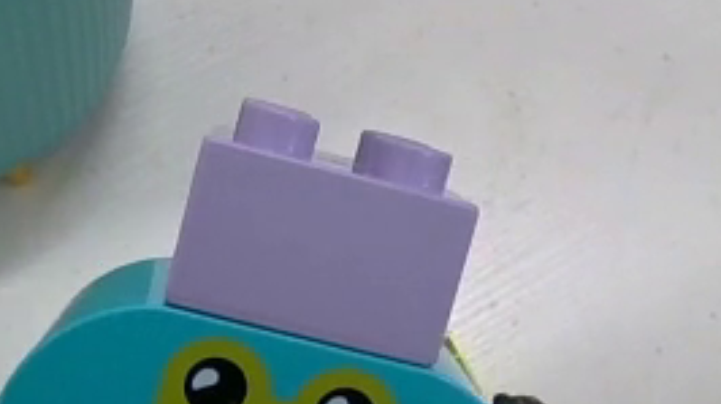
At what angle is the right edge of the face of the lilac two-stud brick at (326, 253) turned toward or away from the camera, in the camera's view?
away by 3°
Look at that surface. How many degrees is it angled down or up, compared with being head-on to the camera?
down by 12°
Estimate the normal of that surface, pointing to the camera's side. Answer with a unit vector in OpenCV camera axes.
x=0.08, y=0.15, z=-0.98
